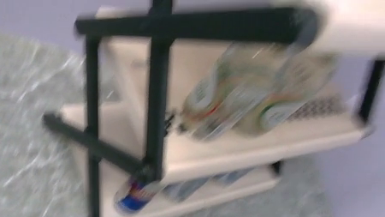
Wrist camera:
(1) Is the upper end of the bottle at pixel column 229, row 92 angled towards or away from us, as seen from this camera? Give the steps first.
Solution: Ends: upper column 278, row 40; lower column 187, row 137
Axis, lower to upper (right, down, forward): x=0.57, y=-0.65, z=-0.51
Result: Towards.
